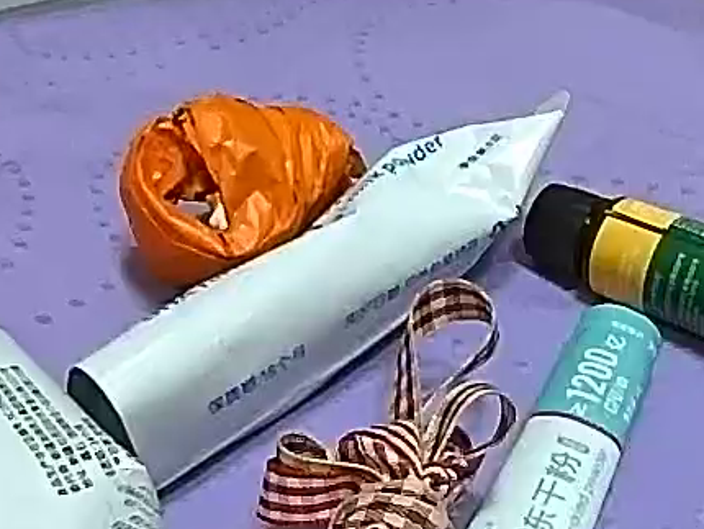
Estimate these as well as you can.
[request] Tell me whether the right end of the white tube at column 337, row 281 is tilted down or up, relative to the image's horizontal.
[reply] Up
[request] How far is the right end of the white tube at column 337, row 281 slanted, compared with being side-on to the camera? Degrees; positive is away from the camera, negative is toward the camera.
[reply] 35
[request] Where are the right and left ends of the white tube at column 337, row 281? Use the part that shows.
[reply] column 565, row 112 and column 114, row 454
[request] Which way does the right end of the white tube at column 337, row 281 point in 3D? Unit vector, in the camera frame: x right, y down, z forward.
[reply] x=0.67, y=-0.50, z=0.55
